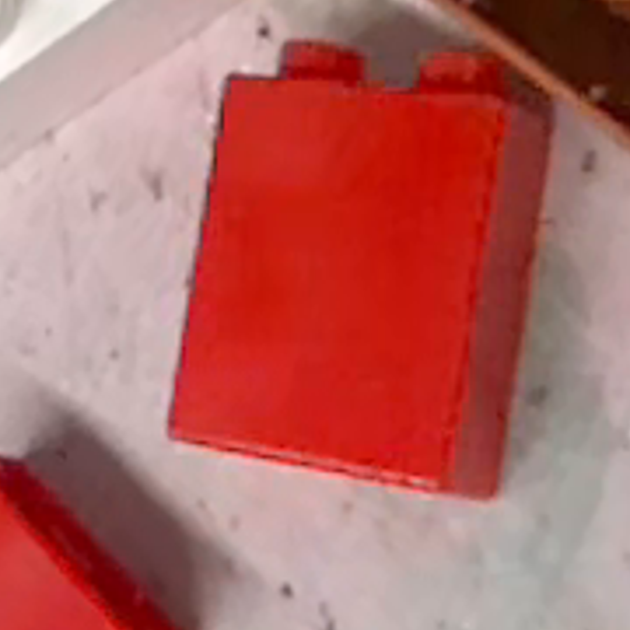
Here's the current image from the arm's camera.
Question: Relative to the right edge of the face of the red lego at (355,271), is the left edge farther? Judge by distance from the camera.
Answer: Yes

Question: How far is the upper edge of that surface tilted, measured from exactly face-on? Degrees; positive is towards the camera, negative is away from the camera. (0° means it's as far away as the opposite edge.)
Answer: -7

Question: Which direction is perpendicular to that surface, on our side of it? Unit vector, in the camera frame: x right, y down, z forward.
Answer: x=-0.33, y=-0.11, z=-0.94

